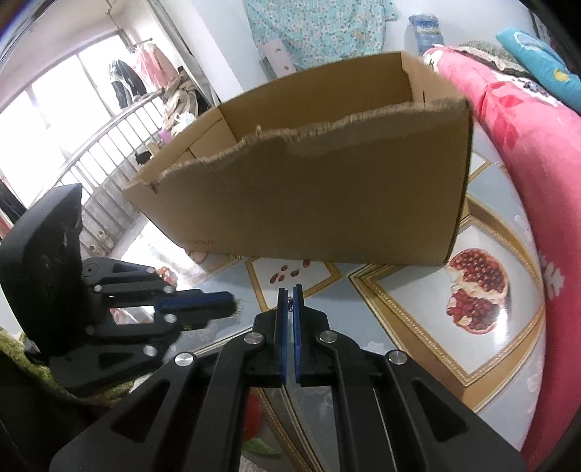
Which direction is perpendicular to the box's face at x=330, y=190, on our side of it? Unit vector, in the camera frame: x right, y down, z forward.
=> [-0.29, 0.80, -0.53]
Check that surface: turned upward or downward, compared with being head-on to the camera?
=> Down
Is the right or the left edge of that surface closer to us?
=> Right
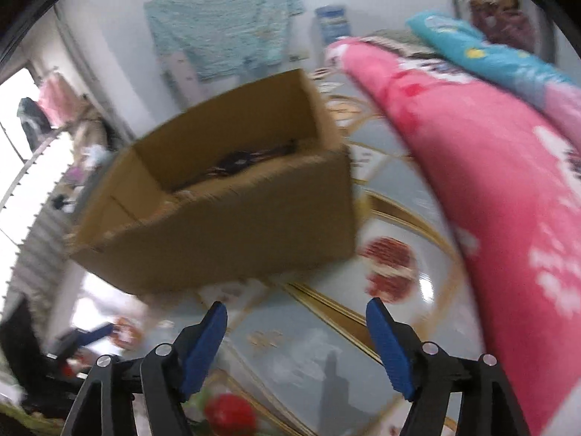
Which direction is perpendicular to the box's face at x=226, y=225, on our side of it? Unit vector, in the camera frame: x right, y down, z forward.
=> [0.08, 0.76, -0.64]
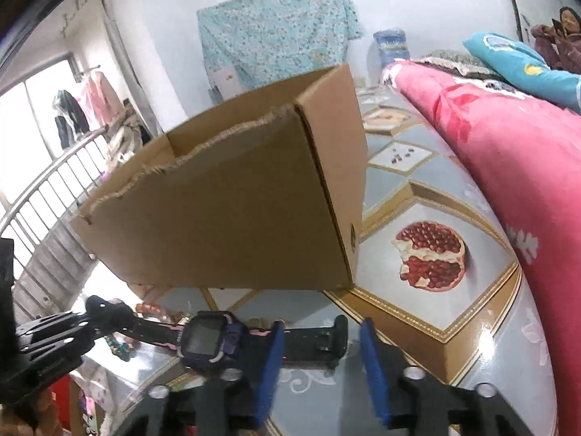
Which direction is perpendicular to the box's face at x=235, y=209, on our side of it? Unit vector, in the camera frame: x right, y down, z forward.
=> [-0.24, 0.66, -0.72]
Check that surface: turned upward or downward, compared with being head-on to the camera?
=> Down
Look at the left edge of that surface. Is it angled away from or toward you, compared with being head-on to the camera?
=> Away
